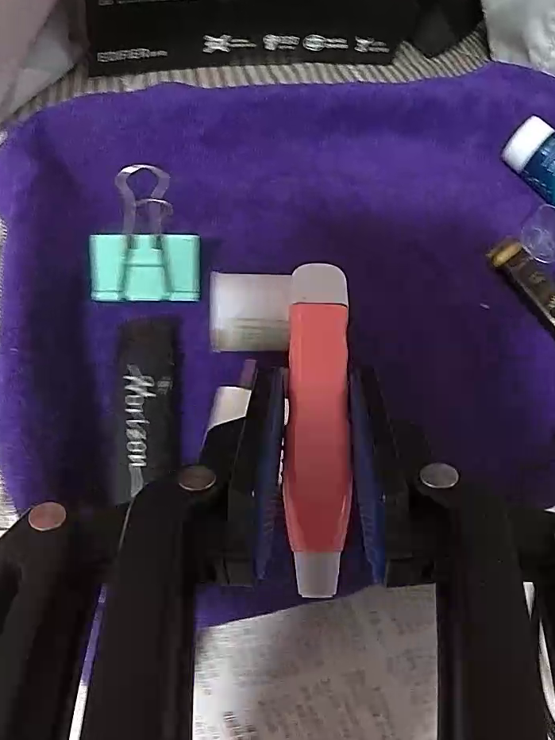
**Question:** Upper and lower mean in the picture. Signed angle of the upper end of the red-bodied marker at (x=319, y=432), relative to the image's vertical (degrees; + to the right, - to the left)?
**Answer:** 1

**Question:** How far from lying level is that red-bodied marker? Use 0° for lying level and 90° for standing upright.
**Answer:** 4°.

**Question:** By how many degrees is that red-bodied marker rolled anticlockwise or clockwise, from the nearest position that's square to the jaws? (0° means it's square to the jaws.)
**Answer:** 1° clockwise.

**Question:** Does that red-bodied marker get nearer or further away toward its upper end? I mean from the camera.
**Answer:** Further away.

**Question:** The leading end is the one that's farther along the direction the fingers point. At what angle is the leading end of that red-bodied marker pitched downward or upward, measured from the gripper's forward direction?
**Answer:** 46° up.

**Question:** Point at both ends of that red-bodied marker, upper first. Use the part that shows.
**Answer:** (x=321, y=263) and (x=317, y=598)

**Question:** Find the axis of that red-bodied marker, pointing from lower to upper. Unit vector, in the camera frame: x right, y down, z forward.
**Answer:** (0.04, -0.96, 0.27)

